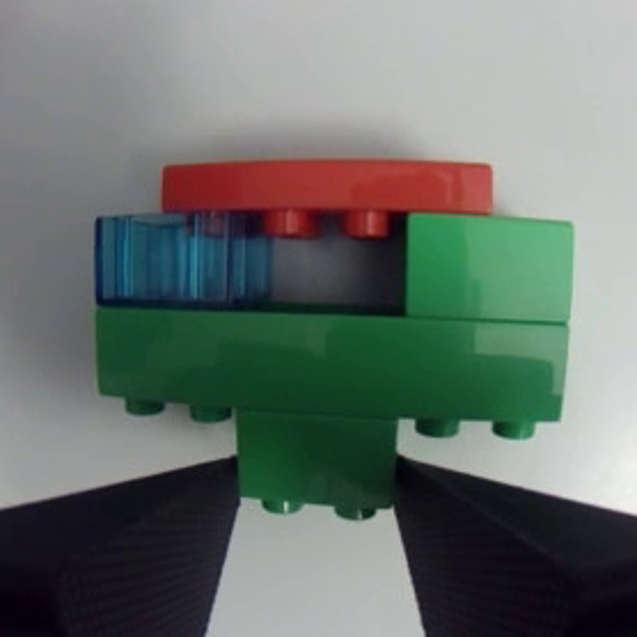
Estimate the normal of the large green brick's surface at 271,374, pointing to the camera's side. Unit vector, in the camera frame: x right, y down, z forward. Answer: x=-0.13, y=0.13, z=-0.98
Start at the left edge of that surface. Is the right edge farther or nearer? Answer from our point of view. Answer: nearer
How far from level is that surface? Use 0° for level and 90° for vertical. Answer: 2 deg
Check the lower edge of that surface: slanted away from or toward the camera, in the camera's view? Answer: away
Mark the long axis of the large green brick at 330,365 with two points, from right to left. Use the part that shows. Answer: 566,371 and 94,355
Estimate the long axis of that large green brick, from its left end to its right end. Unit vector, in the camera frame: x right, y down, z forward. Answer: x=0.99, y=0.03, z=-0.12
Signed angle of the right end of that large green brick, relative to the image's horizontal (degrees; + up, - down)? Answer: -2
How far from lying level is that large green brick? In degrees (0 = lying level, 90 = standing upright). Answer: 2 deg
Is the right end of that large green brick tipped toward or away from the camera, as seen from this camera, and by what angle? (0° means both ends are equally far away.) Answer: toward by 7 deg
